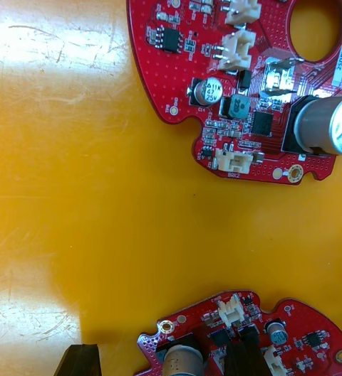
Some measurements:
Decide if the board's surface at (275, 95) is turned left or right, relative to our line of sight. right
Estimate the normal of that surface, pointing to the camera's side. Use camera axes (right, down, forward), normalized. (0.28, 0.18, -0.94)
